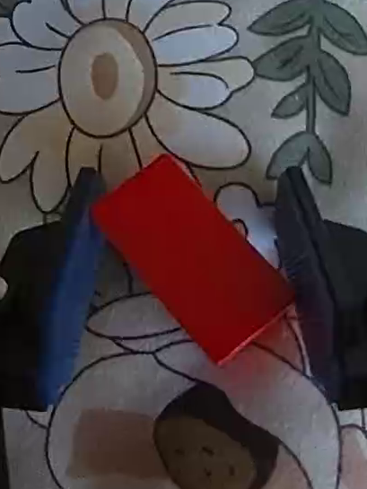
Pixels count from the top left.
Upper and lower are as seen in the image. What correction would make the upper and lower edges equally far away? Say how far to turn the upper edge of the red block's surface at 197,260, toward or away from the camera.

turn it toward the camera by 9 degrees

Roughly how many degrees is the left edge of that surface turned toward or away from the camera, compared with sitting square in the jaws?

away by 4 degrees

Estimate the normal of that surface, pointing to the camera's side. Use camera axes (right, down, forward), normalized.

[-0.08, -0.19, -0.98]

